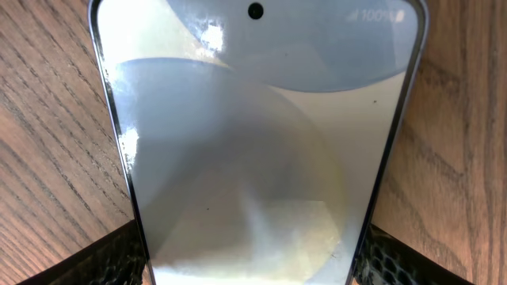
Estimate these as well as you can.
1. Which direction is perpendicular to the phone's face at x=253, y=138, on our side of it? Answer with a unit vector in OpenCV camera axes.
(-0.03, 0.41, -0.91)
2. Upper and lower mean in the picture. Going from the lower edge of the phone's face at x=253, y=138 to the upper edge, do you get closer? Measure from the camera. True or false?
true
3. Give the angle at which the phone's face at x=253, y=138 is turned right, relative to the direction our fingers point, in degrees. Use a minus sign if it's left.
-1
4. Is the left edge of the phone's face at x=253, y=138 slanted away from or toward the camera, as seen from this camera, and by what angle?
2° away
